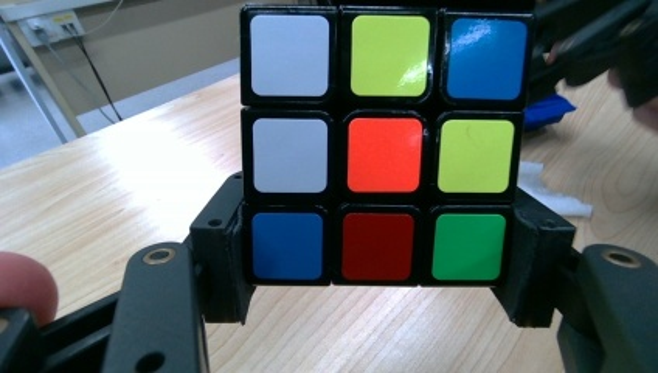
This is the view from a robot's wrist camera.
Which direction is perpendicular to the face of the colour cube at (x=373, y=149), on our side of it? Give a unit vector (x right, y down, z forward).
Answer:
[-0.02, 0.17, -0.98]
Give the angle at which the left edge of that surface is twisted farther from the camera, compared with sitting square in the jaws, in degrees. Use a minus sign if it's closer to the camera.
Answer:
1
